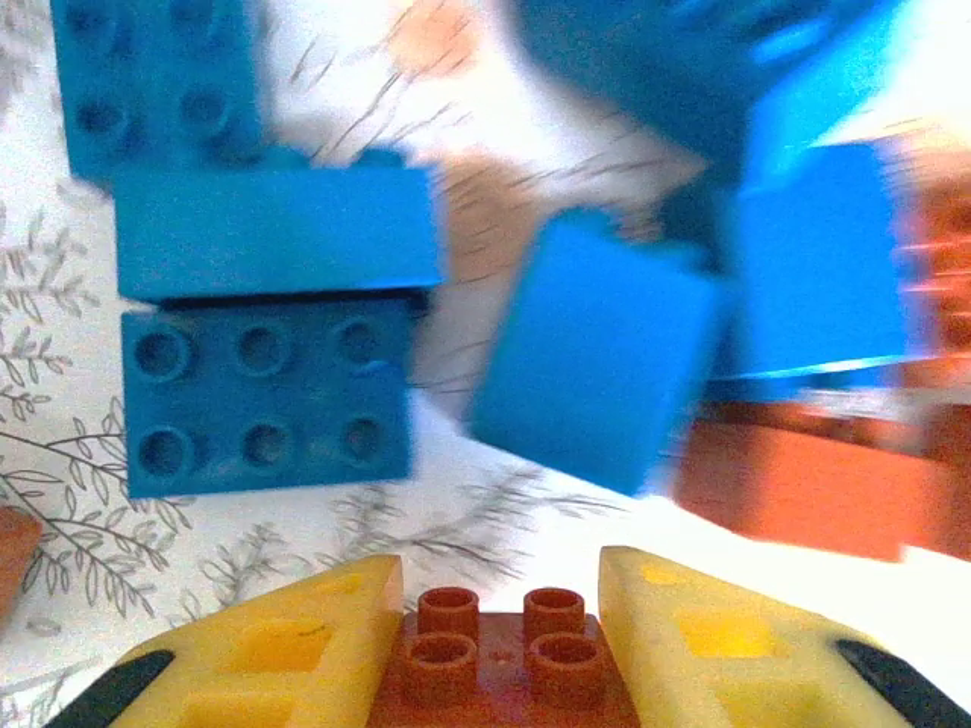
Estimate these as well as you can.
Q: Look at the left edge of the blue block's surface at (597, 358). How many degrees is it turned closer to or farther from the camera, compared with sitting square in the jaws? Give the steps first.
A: Normal (right, down, forward): [0.09, -0.04, -1.00]
Line between the fingertips: [1.00, -0.02, -0.02]
Result: closer by 6°
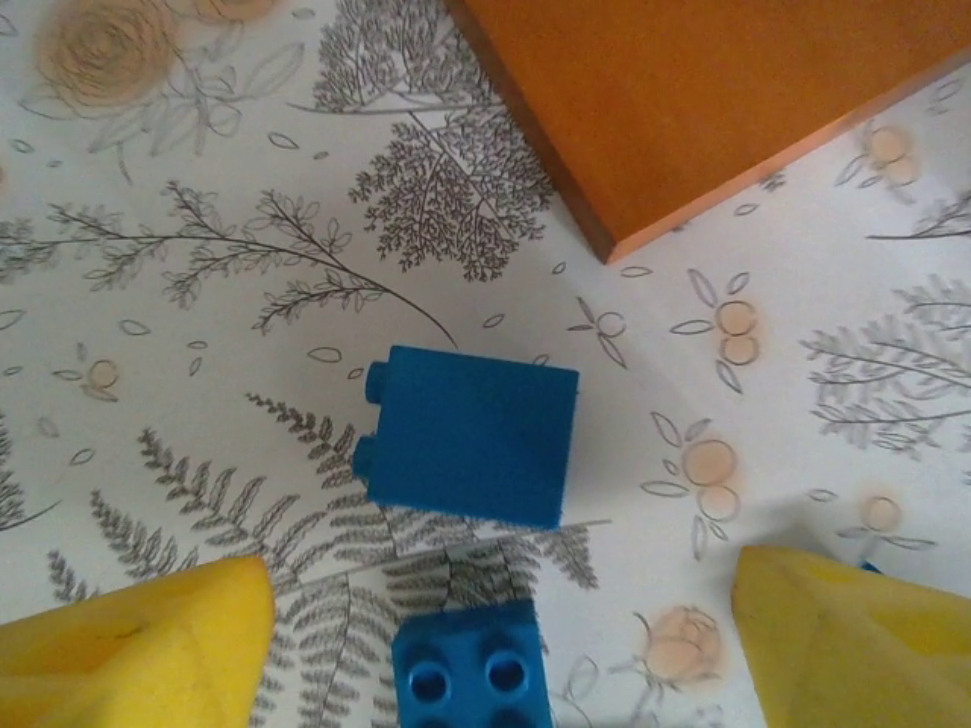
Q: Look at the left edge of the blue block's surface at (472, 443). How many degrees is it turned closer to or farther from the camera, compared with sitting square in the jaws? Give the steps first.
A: Normal (right, down, forward): [-0.04, -0.12, -0.99]
Line between the fingertips: [1.00, -0.02, -0.02]
Result: farther by 1°
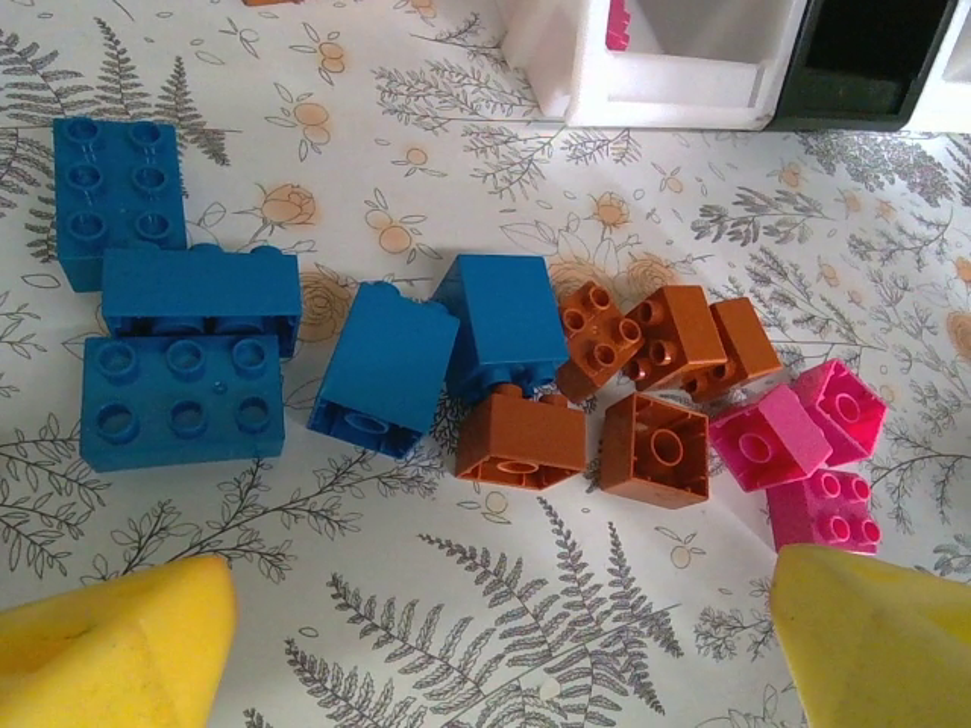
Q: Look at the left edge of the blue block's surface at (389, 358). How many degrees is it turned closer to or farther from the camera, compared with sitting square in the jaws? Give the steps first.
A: Normal (right, down, forward): [0.35, -0.37, -0.86]
Line between the fingertips: [1.00, -0.02, -0.02]
Result: closer by 22°
